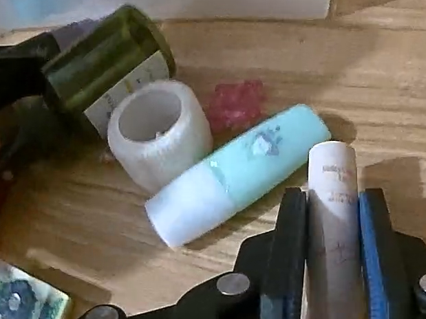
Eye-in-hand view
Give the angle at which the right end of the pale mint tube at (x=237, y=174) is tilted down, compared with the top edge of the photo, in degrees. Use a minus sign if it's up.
-36
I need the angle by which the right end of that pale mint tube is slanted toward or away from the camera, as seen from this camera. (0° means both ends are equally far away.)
6° away
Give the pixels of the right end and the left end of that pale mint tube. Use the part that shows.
(x=318, y=115) and (x=156, y=232)
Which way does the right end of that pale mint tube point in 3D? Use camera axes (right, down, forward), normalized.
[0.82, -0.57, 0.07]
